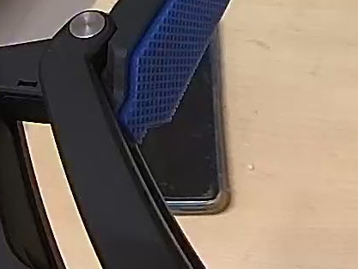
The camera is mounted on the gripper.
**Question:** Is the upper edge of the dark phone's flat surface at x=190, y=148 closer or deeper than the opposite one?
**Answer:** deeper

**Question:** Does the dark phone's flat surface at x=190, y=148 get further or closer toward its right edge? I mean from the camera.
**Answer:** closer

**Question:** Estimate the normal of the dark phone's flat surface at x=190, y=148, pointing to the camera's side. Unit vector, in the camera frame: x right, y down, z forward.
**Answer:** (-0.29, -0.50, -0.82)

